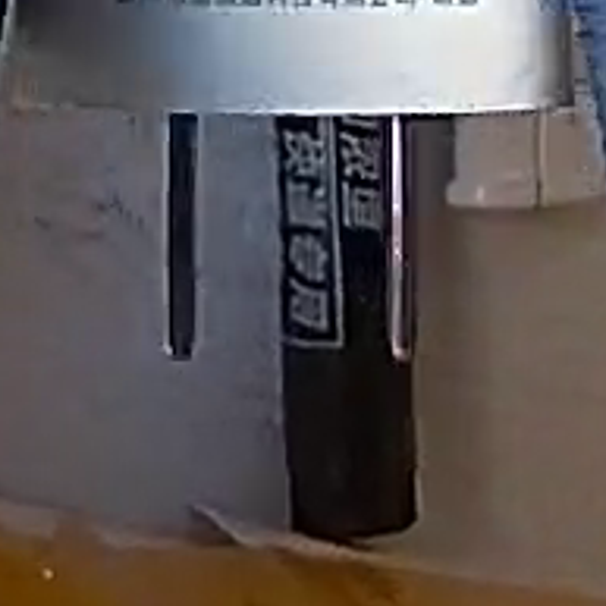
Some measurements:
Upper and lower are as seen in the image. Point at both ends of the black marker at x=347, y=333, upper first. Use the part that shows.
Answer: x=341, y=119 and x=352, y=545
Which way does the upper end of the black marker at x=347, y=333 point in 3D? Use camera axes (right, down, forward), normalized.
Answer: [-0.03, -0.98, -0.22]
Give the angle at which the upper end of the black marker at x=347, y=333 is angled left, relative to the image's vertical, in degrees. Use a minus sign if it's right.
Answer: 2
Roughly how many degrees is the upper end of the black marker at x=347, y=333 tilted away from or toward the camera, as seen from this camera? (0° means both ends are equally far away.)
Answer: toward by 14 deg
